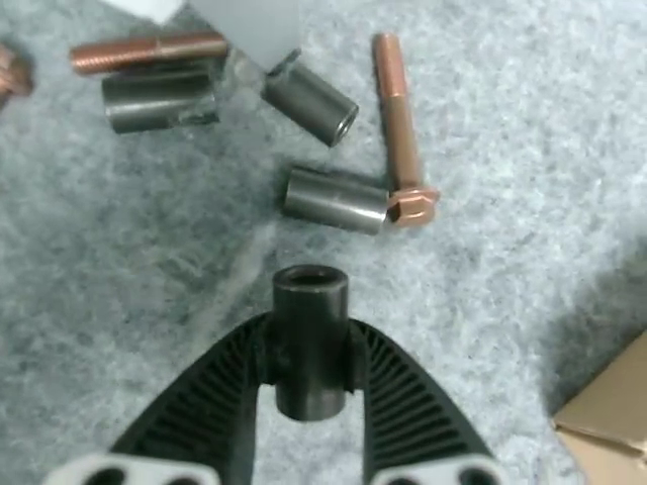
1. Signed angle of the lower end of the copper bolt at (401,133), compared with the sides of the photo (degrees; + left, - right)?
-10
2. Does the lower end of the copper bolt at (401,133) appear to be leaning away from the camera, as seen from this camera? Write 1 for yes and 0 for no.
0
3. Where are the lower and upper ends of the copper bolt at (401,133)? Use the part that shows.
(416,226) and (384,32)
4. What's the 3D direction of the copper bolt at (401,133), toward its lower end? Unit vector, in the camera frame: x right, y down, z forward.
(0.11, 0.96, -0.27)
